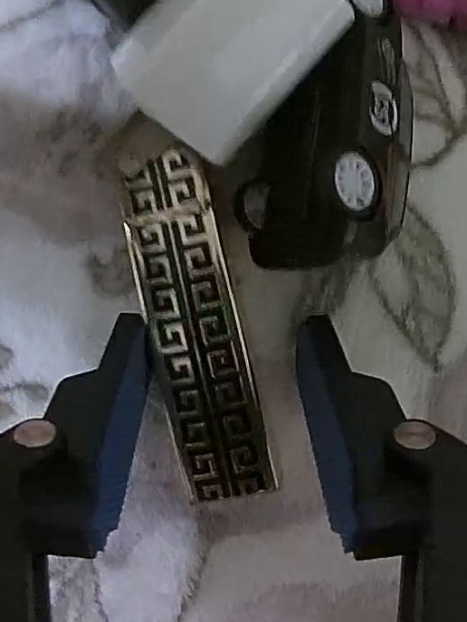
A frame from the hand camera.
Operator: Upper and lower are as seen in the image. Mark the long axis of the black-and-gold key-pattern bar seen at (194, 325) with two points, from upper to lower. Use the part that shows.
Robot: (161, 148) and (229, 500)
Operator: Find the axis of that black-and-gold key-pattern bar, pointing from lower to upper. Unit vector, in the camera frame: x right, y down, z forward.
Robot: [-0.19, -0.98, -0.01]
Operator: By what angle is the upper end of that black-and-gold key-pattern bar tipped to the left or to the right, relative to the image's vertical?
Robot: to the left by 11 degrees
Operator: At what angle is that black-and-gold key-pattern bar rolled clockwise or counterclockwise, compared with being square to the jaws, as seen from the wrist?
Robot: counterclockwise by 12 degrees
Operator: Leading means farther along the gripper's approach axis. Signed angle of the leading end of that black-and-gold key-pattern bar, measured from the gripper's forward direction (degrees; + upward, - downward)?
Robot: 62
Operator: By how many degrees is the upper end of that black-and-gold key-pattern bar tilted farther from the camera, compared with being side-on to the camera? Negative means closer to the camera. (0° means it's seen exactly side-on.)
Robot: -2
